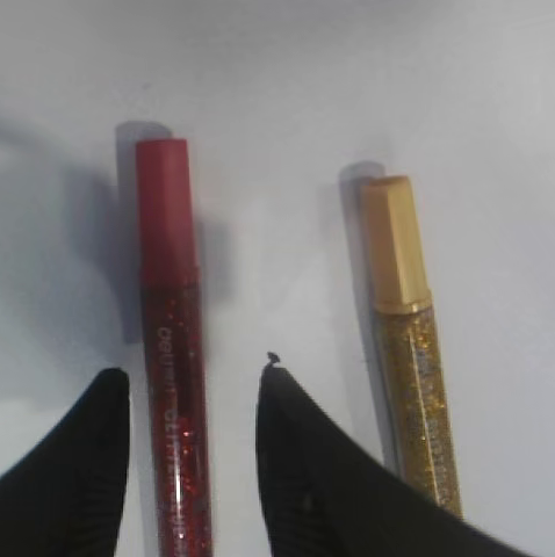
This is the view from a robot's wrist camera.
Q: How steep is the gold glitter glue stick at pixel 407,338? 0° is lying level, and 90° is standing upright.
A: 0 degrees
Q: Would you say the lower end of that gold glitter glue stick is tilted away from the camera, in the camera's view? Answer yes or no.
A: yes
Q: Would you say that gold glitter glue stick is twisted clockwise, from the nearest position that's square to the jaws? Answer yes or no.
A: no
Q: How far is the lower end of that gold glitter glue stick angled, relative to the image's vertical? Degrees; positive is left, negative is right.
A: -8
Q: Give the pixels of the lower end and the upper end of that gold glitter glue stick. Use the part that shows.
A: 433,515 and 384,178
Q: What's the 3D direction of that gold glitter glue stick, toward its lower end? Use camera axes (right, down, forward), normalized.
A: x=0.18, y=0.93, z=0.33
